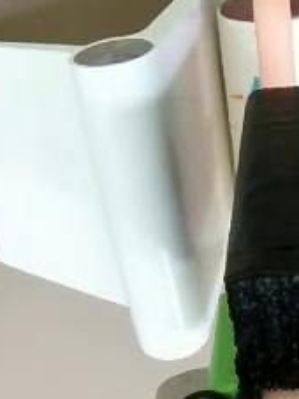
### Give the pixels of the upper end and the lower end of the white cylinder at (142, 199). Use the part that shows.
(111, 39) and (178, 358)

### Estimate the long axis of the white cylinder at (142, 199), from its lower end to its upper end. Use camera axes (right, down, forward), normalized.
(-0.17, -0.85, -0.50)

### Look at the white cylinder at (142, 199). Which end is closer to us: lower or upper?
the upper end

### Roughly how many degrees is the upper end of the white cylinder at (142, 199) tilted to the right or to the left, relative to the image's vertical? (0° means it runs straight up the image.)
12° to the left

